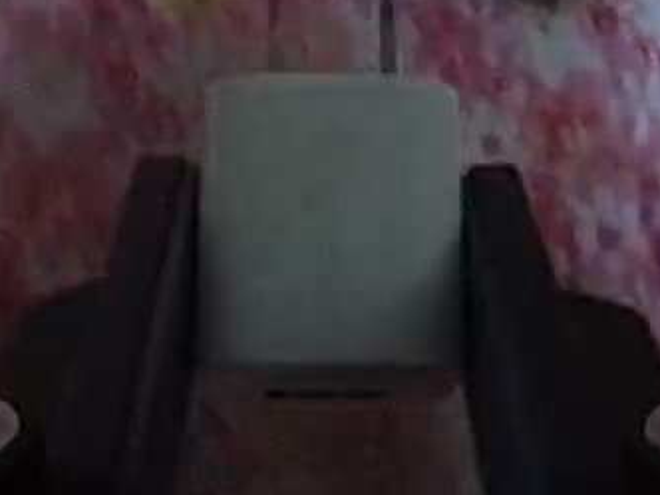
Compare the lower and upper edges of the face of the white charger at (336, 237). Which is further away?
upper

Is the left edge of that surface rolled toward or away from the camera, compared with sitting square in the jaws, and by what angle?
3° away

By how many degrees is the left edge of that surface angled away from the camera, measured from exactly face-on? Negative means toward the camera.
1

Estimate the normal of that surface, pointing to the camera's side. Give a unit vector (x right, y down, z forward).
(-0.02, -0.22, -0.98)

